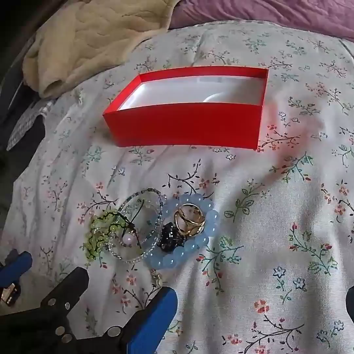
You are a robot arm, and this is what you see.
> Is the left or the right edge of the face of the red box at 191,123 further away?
Left.
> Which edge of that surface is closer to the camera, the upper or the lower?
Upper.
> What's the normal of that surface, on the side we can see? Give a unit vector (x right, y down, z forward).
(-0.28, 0.80, -0.53)
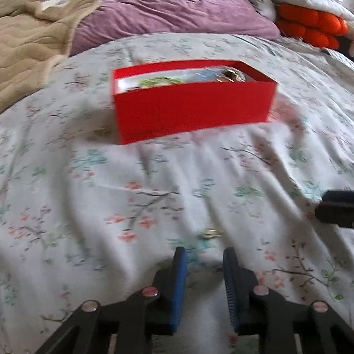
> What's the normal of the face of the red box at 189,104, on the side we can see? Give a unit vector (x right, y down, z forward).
(0.28, 0.69, -0.67)
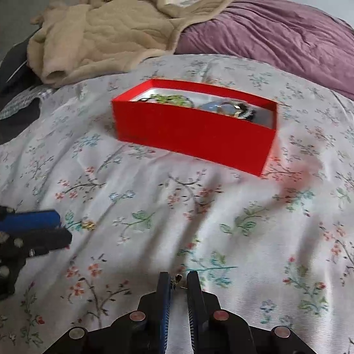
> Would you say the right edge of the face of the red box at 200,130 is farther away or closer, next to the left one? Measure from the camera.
Closer.
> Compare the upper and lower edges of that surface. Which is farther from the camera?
Lower.
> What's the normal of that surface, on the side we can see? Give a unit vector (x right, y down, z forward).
(-0.40, 0.61, -0.68)
